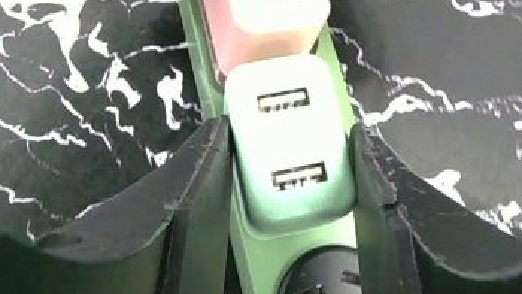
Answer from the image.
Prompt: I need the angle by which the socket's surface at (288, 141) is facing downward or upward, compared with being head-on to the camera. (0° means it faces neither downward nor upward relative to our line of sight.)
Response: 11° up

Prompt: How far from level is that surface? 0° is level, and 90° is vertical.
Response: 3°

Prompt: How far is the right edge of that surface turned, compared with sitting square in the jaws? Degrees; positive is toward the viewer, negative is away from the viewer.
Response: -5

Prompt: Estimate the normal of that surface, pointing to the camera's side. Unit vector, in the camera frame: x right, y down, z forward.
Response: [0.03, -0.18, -0.98]

